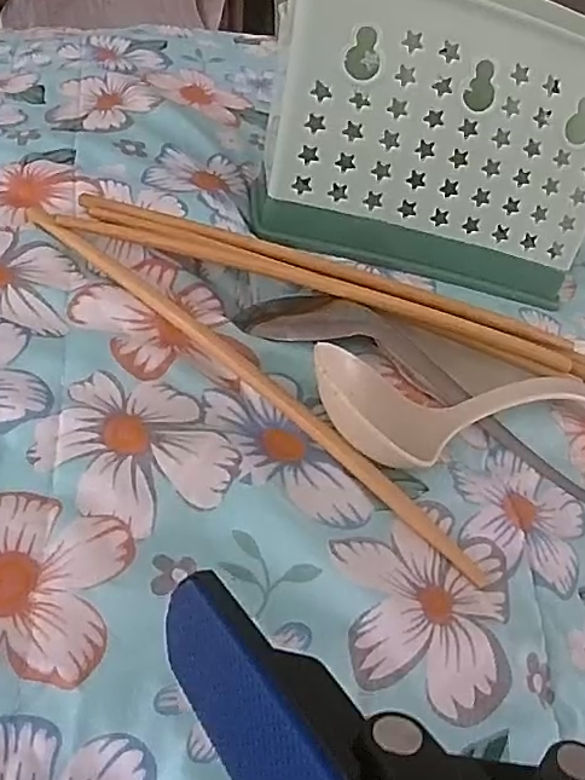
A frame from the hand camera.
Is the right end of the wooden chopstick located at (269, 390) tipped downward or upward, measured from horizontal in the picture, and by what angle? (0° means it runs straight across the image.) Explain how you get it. Ends: right (486, 587); left (30, 211)
Result: 39° downward
